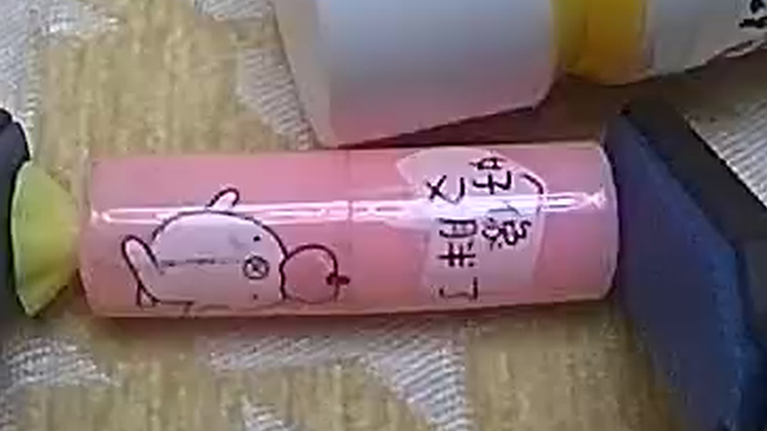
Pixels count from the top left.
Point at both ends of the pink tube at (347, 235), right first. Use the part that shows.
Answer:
(615, 218) and (78, 243)
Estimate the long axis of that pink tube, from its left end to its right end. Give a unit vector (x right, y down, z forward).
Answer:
(1.00, -0.05, 0.00)
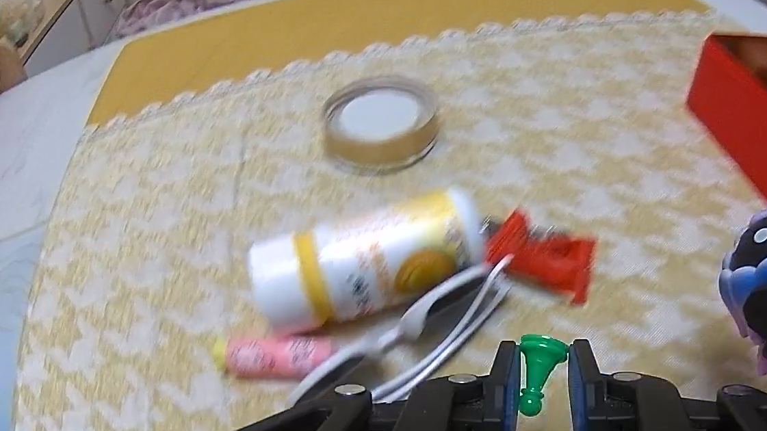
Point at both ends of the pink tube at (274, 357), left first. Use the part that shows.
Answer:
(214, 359) and (336, 354)
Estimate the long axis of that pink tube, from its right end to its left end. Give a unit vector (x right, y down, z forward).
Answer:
(-0.99, 0.08, 0.10)
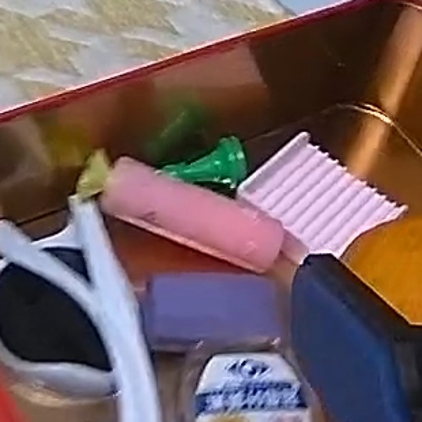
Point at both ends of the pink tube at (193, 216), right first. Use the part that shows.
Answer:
(280, 251) and (106, 181)
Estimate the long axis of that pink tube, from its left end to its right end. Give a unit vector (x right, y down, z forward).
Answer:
(0.90, 0.37, 0.21)
